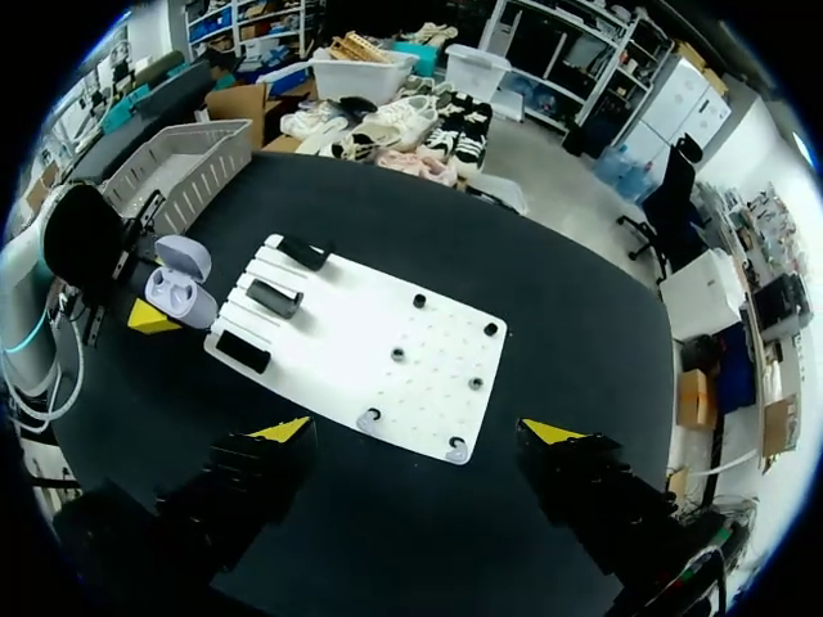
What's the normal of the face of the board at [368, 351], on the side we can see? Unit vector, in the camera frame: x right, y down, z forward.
(0.13, -0.40, -0.91)
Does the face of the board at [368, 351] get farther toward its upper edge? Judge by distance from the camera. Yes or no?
yes
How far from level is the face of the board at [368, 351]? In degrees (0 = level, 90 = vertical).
0°
